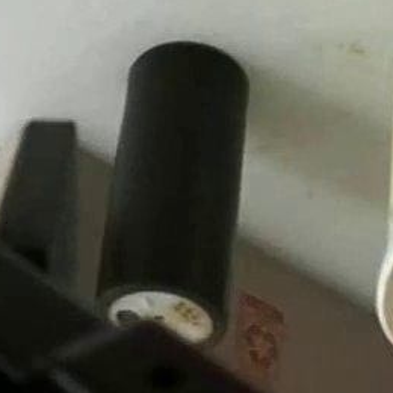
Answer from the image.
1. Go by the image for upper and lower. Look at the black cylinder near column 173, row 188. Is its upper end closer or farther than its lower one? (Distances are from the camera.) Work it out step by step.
Ends: upper column 187, row 42; lower column 158, row 339
Axis, lower to upper (right, down, forward): (0.07, -0.81, 0.59)
Result: Farther.
